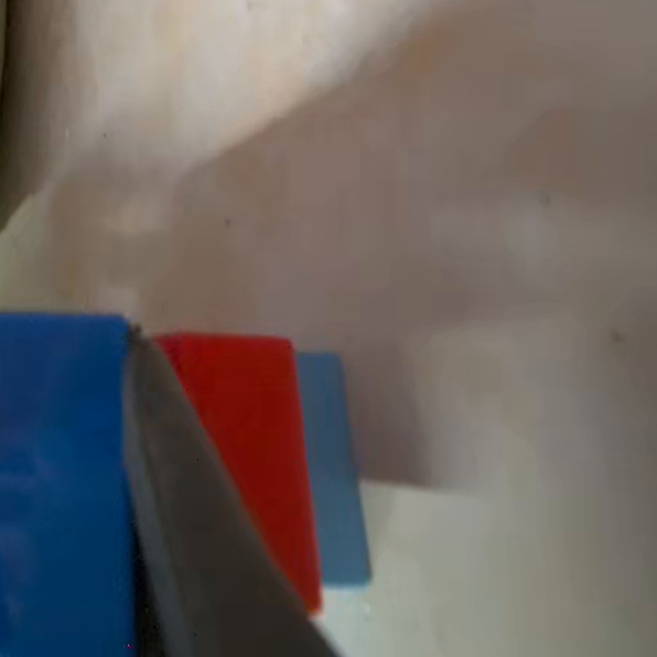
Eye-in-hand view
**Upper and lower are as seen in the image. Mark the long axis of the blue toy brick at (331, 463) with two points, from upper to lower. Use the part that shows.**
(315, 352) and (350, 589)

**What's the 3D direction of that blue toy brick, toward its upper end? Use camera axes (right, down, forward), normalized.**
(-0.09, -0.99, 0.11)

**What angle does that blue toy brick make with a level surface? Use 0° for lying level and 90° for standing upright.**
0°

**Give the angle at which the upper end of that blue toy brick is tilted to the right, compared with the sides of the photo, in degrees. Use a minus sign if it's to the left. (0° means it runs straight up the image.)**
-8

